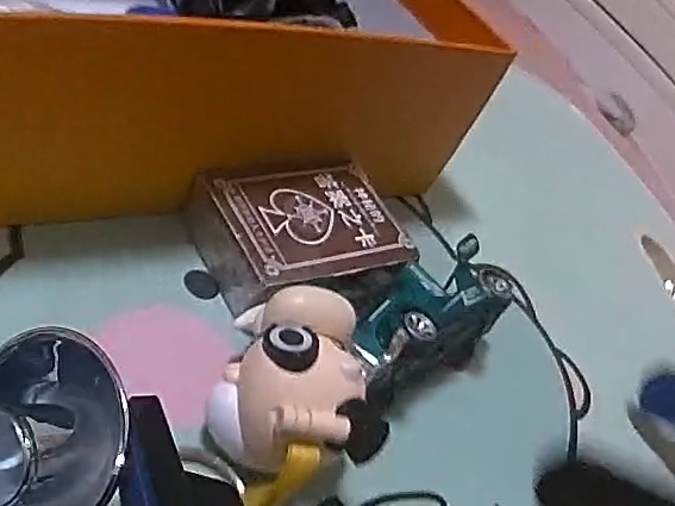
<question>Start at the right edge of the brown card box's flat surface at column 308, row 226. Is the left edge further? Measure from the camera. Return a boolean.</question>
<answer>False</answer>
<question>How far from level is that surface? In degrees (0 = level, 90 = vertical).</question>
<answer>5°.</answer>
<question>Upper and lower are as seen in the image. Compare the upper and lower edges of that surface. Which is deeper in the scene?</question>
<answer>The upper edge.</answer>
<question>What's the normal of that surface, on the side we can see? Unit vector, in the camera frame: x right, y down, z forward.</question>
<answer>x=0.40, y=-0.64, z=-0.66</answer>
